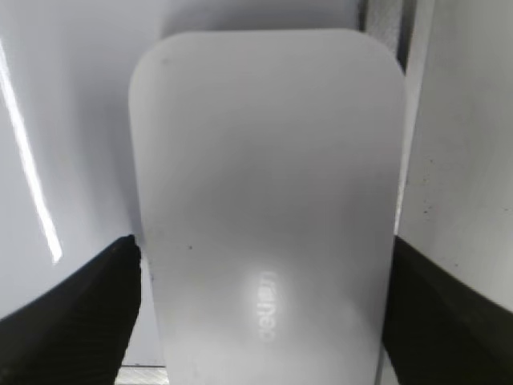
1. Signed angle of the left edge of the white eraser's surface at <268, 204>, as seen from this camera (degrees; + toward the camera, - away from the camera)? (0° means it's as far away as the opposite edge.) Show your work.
Normal (right, down, forward): [-0.02, 0.38, -0.93]
Result: 0
